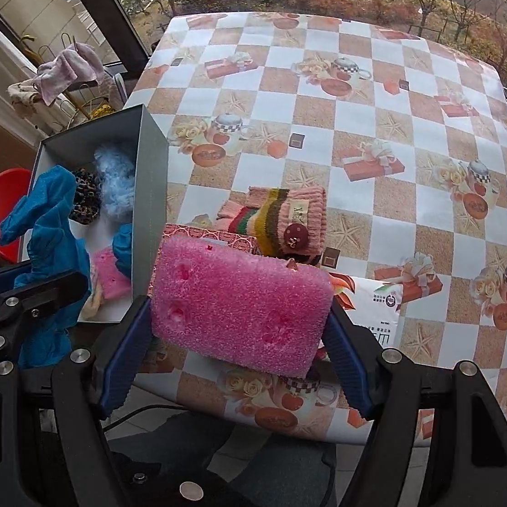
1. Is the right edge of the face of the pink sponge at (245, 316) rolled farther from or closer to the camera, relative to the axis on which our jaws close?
closer
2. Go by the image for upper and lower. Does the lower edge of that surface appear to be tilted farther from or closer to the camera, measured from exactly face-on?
farther
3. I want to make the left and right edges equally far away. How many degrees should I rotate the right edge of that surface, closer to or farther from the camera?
turn it farther from the camera by 6 degrees
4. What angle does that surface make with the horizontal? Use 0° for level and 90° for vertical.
17 degrees
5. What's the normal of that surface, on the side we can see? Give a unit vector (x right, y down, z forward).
(-0.08, 0.12, -0.99)
